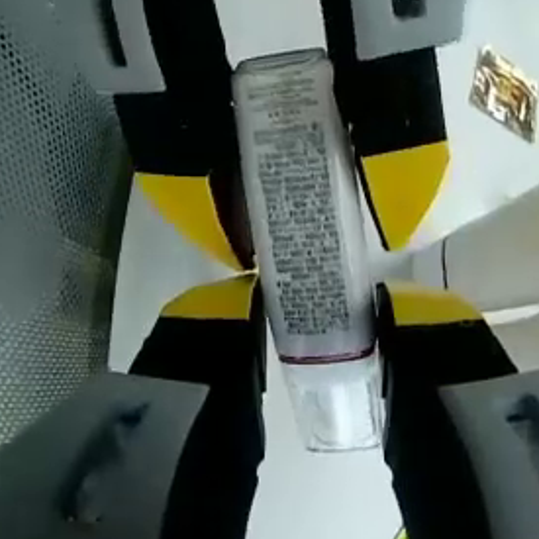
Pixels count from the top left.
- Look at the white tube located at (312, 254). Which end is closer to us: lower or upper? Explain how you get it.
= Ends: lower (351, 450); upper (279, 54)
Axis, upper to lower (right, down, forward): [0.17, 0.95, 0.26]
Result: Upper.
